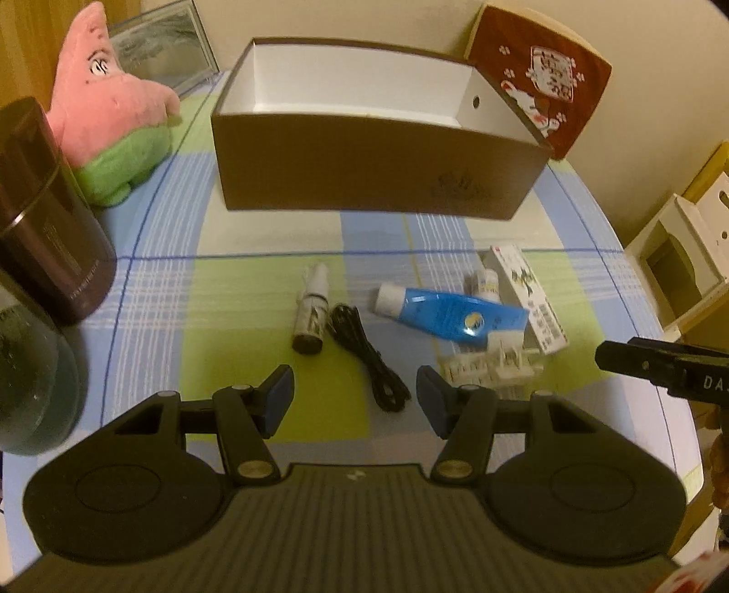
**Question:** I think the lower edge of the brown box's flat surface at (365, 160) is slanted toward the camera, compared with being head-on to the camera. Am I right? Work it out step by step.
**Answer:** Normal (right, down, forward): (0.10, 0.88, -0.47)
Result: no

